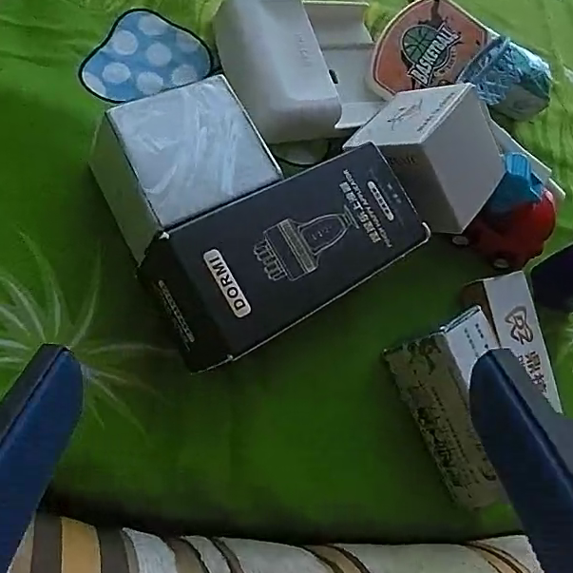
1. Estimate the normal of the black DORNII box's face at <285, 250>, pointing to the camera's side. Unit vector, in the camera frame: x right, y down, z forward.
(0.42, -0.23, -0.88)
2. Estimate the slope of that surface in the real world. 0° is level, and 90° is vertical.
2°.
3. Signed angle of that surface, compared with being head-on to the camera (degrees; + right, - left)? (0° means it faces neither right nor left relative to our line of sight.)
26
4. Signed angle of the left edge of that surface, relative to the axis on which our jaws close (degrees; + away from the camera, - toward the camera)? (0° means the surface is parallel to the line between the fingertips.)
-23
